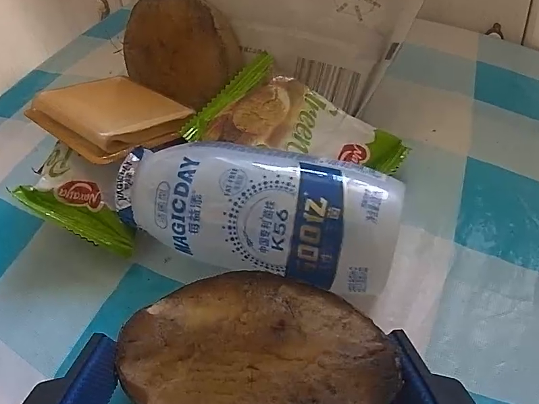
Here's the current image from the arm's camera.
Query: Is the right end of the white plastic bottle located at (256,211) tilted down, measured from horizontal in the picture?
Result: Yes.
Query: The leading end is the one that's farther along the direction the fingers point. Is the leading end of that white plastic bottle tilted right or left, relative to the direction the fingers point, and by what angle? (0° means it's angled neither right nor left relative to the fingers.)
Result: 68° left.
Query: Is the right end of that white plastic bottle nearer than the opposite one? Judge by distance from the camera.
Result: Yes.
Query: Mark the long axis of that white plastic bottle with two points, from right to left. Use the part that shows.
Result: (396,244) and (117,179)
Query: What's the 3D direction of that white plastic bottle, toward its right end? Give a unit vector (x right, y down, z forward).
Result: x=0.93, y=0.21, z=-0.30
